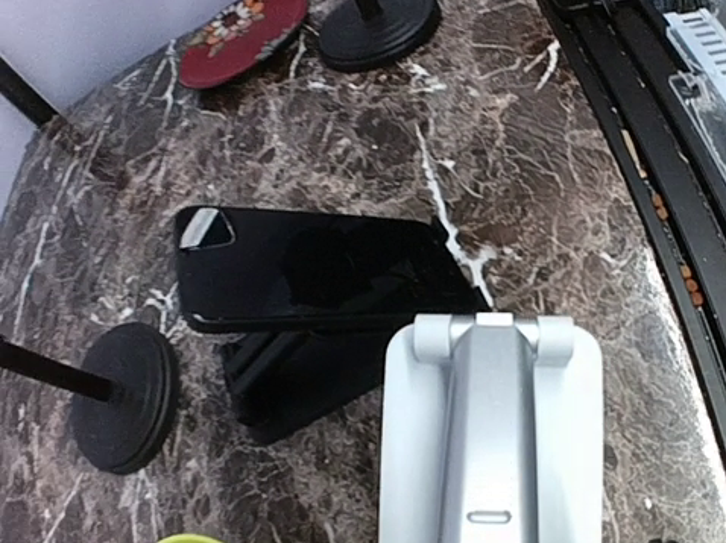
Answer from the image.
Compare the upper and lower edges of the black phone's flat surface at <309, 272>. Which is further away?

Upper

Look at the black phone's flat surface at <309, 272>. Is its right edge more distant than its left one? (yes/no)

Yes

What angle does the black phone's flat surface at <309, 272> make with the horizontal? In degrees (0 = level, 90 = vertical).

49 deg

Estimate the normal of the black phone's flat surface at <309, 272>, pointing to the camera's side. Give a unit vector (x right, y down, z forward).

x=0.37, y=-0.68, z=-0.63

